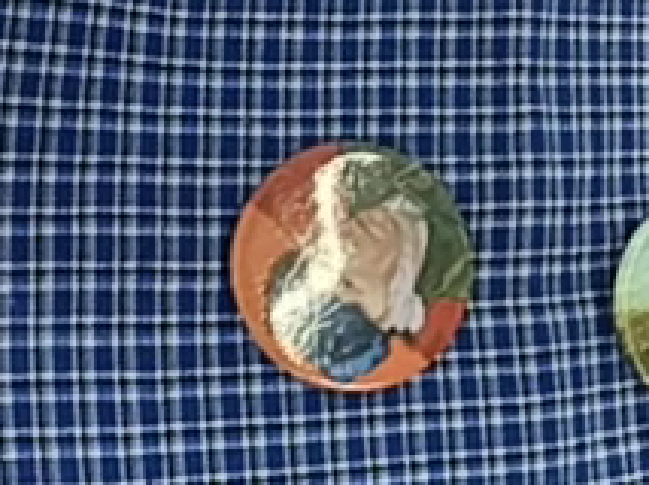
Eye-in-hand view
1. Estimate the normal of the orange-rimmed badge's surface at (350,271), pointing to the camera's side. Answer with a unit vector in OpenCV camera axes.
[0.18, -0.08, -0.98]
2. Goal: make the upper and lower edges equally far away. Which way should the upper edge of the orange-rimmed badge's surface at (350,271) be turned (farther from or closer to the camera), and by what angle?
Turn it closer to the camera by 3 deg
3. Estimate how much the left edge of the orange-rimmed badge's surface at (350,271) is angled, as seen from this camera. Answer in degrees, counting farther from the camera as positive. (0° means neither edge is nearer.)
-12
